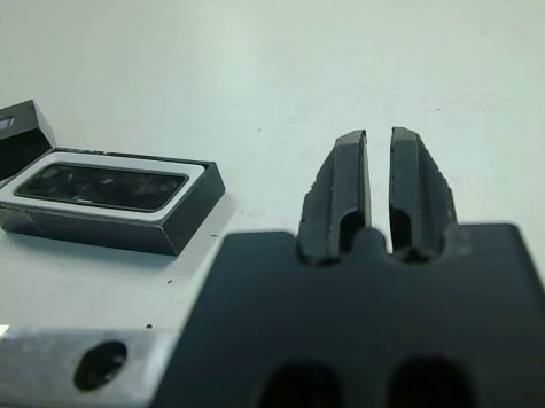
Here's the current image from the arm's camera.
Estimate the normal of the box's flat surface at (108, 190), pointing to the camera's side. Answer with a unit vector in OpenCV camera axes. x=-0.21, y=-0.69, z=-0.69
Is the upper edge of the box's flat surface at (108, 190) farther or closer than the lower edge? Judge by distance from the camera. Farther
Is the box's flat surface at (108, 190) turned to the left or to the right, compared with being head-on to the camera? Left
